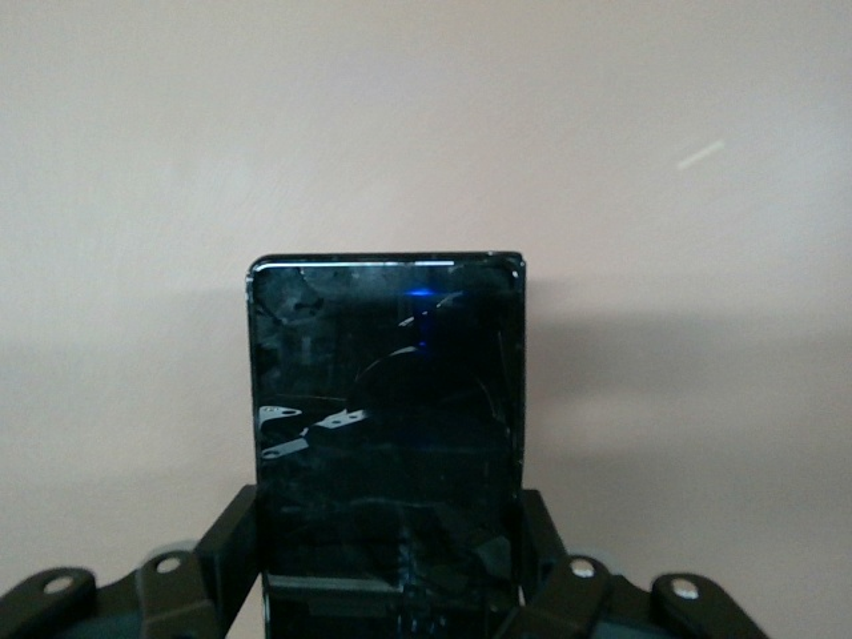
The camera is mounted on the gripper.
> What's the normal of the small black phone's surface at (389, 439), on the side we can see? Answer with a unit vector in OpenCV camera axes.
x=-0.04, y=0.11, z=-0.99
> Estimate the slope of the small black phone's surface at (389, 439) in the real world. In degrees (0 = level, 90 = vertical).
3°
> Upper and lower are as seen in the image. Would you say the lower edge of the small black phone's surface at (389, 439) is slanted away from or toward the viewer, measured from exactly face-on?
Away from the viewer
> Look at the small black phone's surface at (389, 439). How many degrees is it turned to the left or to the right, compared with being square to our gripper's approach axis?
3° to the left
